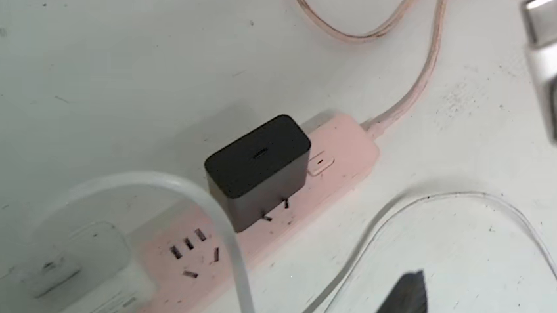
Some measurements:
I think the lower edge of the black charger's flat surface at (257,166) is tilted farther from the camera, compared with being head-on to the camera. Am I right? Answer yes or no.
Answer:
No
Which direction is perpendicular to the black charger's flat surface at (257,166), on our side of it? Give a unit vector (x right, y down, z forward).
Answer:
[0.01, -0.42, -0.91]
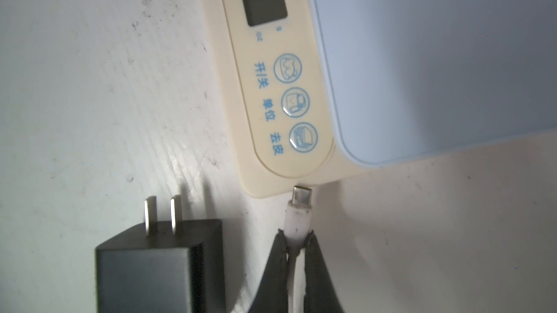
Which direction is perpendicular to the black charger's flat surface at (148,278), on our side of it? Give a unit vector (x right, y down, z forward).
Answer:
[-0.10, 0.09, -0.99]
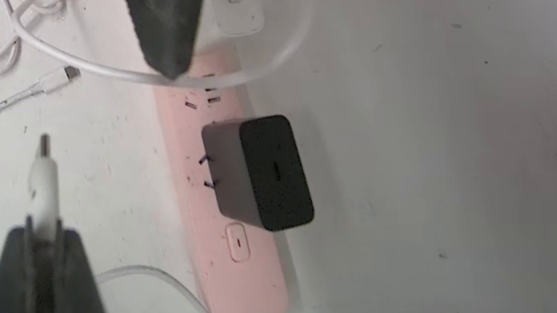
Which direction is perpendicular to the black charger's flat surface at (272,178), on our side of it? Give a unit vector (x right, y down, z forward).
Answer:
[0.46, -0.01, -0.89]
